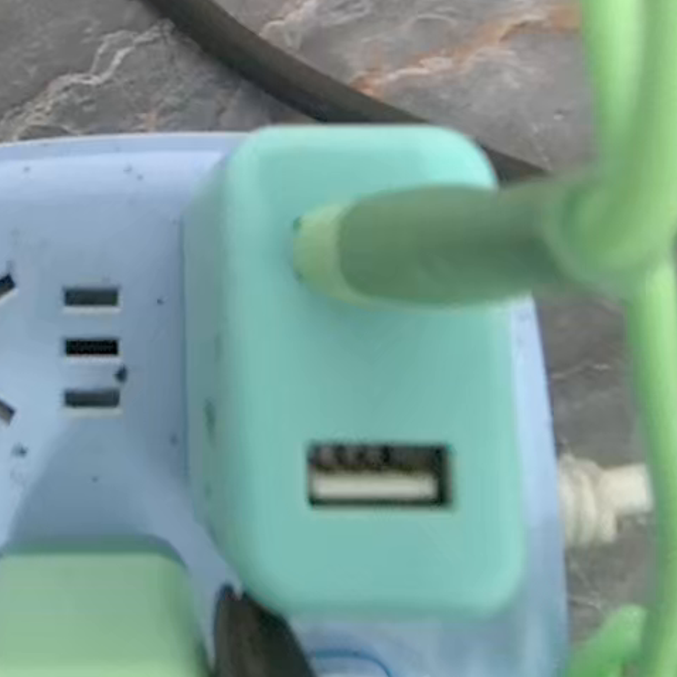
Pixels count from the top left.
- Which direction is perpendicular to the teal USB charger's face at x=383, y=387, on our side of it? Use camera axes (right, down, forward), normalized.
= (0.18, 0.10, -0.98)
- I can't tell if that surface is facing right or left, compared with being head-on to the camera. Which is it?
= right
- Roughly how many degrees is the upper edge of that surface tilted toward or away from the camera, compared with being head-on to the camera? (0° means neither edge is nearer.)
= 8° toward
